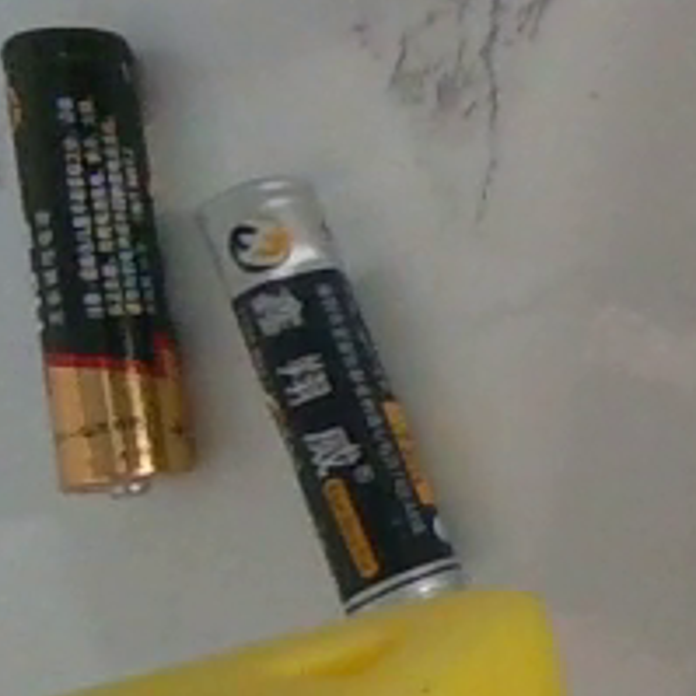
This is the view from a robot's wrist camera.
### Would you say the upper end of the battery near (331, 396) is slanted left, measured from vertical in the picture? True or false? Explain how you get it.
Ends: upper (250, 182); lower (412, 606)
Result: True

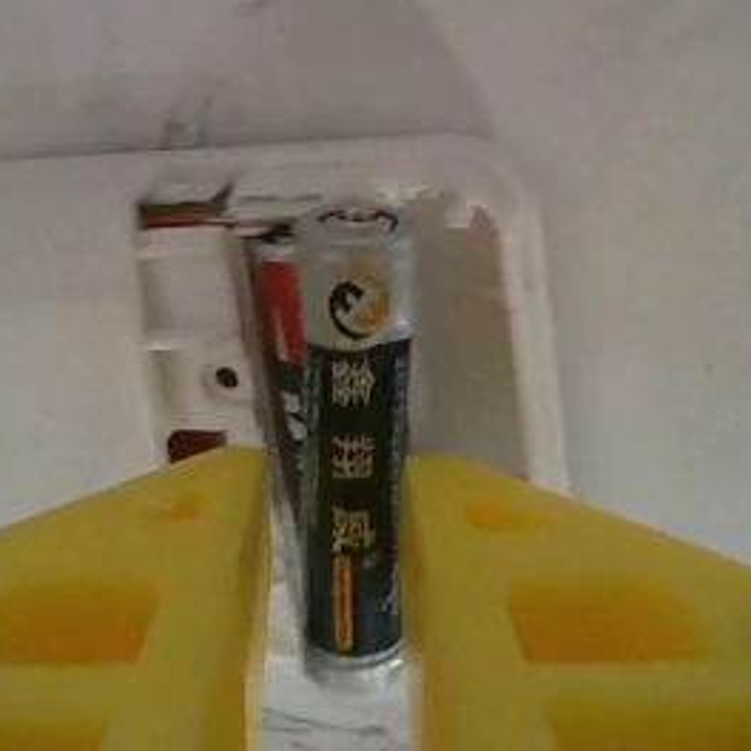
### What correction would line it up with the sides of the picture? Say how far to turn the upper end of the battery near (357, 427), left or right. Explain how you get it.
Ends: upper (366, 205); lower (346, 673)
Result: Turn it left by 2 deg

